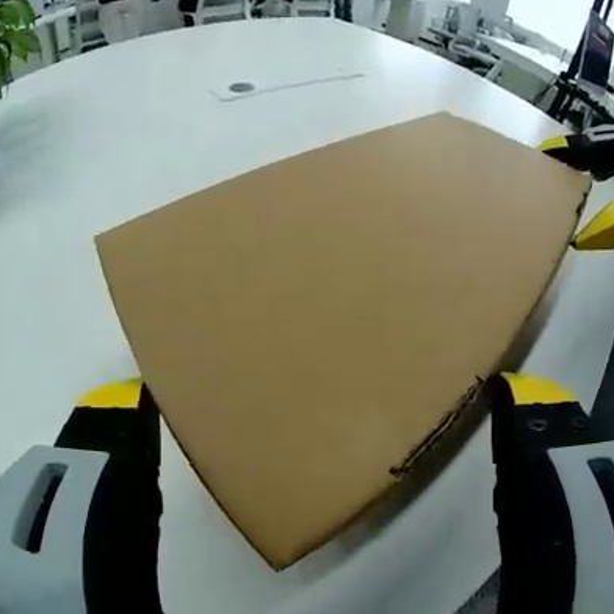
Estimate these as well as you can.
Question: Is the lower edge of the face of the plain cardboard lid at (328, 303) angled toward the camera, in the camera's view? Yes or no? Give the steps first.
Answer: Normal (right, down, forward): [0.00, -0.57, -0.82]
Result: Yes.

